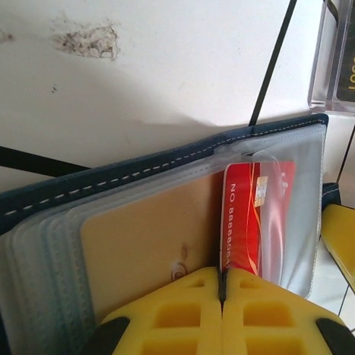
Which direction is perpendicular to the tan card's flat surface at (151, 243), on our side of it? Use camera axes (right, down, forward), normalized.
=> [0.63, 0.08, -0.77]
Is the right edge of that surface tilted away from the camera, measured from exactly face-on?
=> Yes
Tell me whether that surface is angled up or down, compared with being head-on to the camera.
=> Down
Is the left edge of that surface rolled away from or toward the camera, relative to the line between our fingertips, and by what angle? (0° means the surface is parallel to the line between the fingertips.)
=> Toward the camera by 47°
